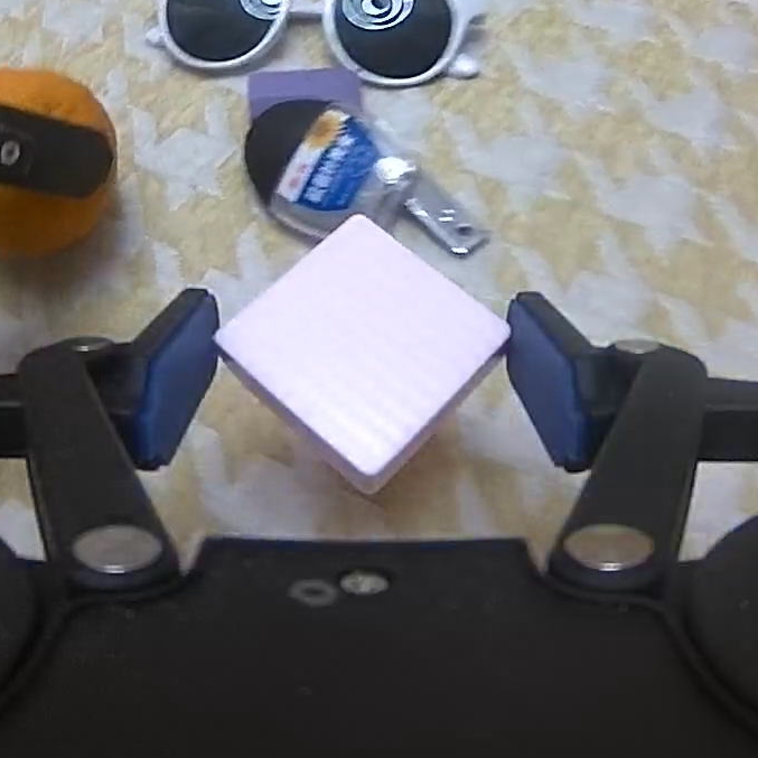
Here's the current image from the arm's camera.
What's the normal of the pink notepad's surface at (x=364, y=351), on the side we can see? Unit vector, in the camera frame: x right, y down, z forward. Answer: (0.02, -0.38, -0.92)
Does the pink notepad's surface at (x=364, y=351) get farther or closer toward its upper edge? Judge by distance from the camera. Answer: farther
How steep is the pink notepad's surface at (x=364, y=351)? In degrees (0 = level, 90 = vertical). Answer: 5 deg
